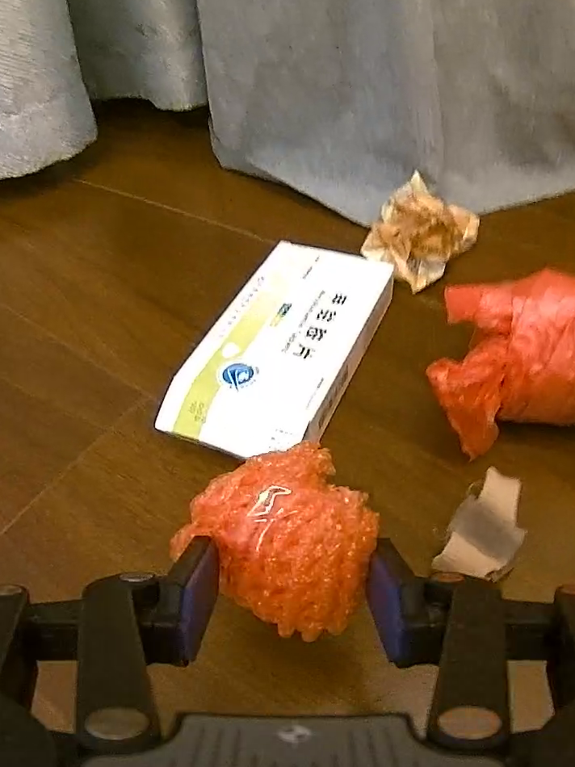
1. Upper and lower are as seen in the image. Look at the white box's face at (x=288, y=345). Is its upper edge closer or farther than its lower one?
farther
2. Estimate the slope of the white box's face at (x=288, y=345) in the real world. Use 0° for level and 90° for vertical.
1 deg
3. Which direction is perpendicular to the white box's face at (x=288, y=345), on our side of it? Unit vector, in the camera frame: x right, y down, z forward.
(-0.08, -0.67, -0.73)
